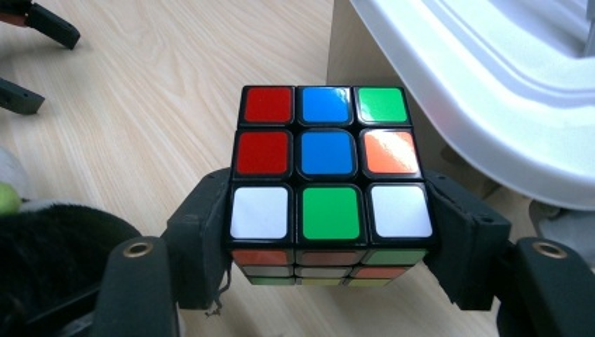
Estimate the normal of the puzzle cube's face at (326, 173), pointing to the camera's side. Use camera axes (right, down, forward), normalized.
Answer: (-0.01, -0.42, -0.91)
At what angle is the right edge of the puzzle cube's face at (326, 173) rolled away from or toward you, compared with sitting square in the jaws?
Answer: toward by 1 degree
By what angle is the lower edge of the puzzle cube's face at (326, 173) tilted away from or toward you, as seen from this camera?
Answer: toward by 24 degrees
